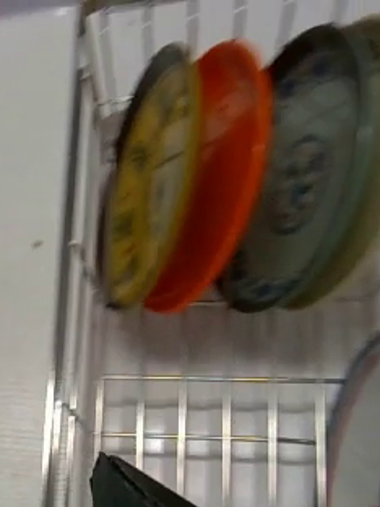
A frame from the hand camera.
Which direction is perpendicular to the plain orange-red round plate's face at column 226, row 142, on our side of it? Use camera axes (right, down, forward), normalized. x=-0.86, y=-0.21, z=-0.46
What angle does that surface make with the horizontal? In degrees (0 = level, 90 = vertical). 60 degrees
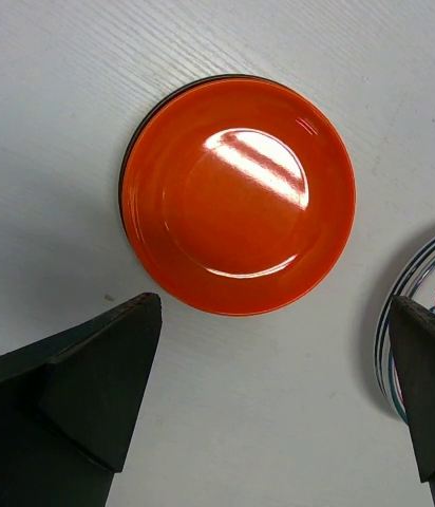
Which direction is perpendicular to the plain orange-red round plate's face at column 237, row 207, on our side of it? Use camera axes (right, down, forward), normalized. x=0.14, y=0.22, z=-0.97
